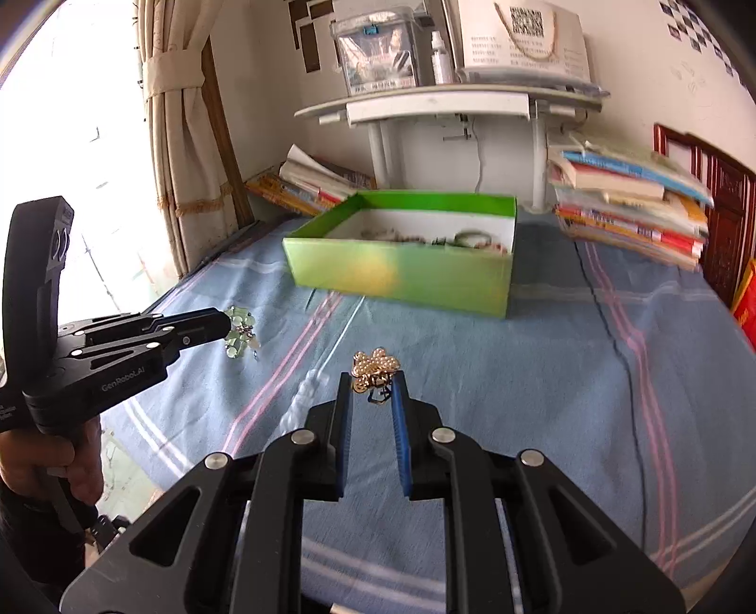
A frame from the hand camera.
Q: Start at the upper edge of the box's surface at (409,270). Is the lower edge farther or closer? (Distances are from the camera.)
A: Farther
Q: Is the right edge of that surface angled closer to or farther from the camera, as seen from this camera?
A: Closer
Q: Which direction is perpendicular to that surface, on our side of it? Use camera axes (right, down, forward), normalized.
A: [-0.42, 0.59, -0.68]
